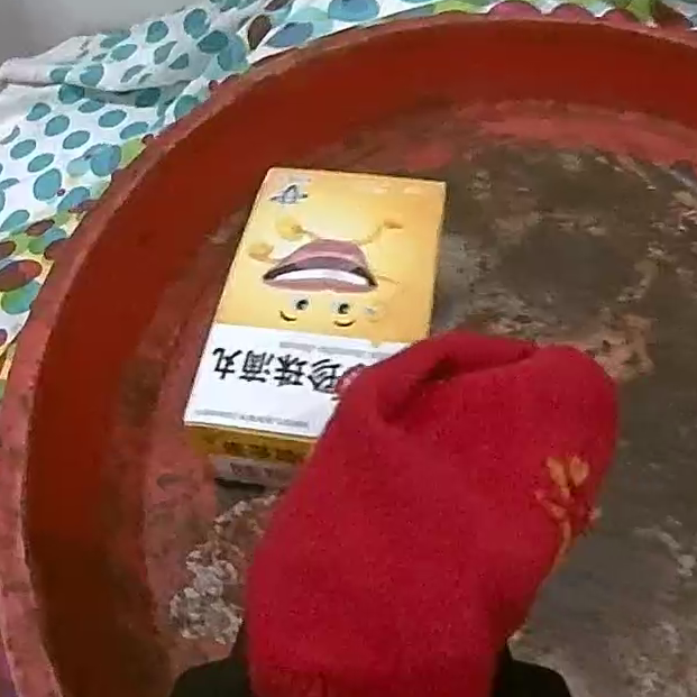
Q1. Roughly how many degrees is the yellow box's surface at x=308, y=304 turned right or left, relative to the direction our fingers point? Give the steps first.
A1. Normal (right, down, forward): [-0.02, -0.57, -0.82]
Fingers: [0.02, -0.16, 0.99]
Result: 1 degree left

